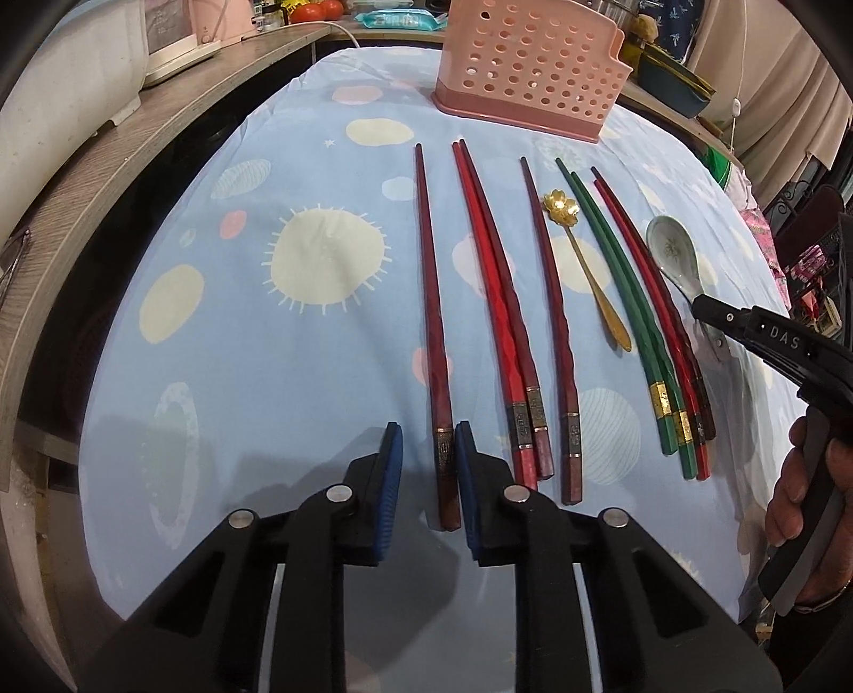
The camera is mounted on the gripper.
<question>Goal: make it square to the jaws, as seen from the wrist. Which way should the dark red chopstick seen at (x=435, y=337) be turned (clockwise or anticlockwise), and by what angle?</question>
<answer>Turn it 5° clockwise</answer>
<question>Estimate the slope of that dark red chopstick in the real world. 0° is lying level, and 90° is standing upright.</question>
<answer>1°</answer>
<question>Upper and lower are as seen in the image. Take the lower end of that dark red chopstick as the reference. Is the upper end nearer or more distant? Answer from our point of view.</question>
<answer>More distant</answer>
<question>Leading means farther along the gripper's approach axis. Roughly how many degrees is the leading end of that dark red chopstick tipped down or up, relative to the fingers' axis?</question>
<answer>49° up</answer>
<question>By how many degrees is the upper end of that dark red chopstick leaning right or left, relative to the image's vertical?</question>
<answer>5° left</answer>
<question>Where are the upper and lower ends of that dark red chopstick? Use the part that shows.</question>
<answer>(x=417, y=143) and (x=450, y=531)</answer>
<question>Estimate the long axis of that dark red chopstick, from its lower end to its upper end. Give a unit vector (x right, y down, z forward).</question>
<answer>[-0.07, -0.90, 0.43]</answer>
